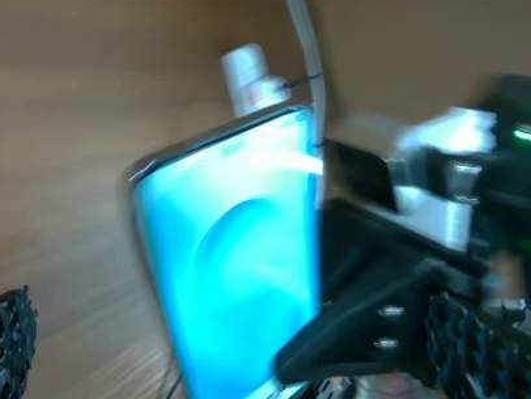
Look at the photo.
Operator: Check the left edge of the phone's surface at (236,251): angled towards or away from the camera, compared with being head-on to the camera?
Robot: Towards the camera.
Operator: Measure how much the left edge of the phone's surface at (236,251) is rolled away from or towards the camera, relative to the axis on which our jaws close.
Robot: Towards the camera by 35°.
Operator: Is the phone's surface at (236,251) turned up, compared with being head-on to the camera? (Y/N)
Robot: N
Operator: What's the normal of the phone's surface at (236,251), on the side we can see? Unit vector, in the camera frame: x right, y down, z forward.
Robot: (0.61, 0.41, -0.67)
